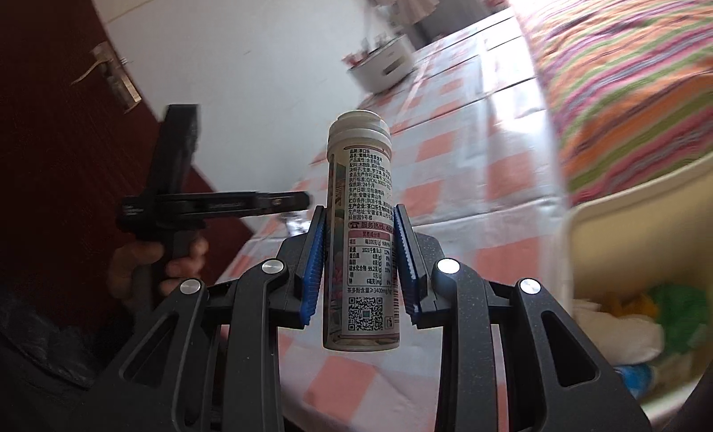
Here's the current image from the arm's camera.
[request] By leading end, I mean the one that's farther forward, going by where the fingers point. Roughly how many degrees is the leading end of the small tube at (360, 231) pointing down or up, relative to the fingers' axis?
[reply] 41 deg up
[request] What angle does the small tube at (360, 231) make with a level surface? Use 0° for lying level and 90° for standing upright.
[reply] 27 deg
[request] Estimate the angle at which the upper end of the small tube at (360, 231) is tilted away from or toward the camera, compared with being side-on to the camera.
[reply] 21 deg away
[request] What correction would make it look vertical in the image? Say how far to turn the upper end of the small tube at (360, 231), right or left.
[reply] turn it 1 deg right
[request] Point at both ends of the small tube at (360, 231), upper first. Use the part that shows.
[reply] (357, 110) and (363, 350)
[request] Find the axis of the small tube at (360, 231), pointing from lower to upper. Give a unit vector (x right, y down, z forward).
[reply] x=-0.02, y=-0.94, z=0.35
